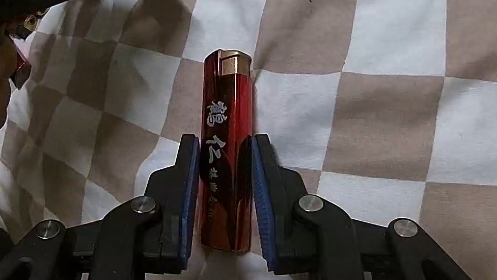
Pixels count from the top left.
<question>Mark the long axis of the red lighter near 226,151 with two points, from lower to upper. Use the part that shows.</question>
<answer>224,251 and 228,50</answer>
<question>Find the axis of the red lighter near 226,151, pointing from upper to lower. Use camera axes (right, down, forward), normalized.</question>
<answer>[0.00, 1.00, -0.08]</answer>
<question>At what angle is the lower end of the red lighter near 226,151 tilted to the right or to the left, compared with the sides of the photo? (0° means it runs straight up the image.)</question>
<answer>left by 1 degree</answer>
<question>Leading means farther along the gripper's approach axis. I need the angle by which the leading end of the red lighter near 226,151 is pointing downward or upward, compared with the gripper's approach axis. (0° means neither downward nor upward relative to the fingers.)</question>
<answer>up by 57 degrees</answer>
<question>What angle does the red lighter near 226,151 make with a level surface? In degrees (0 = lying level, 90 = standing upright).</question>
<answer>2 degrees</answer>
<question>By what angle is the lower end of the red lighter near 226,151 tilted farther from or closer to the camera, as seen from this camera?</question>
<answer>closer by 3 degrees</answer>
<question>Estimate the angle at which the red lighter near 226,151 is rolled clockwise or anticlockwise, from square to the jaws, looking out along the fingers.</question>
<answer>clockwise by 1 degree</answer>
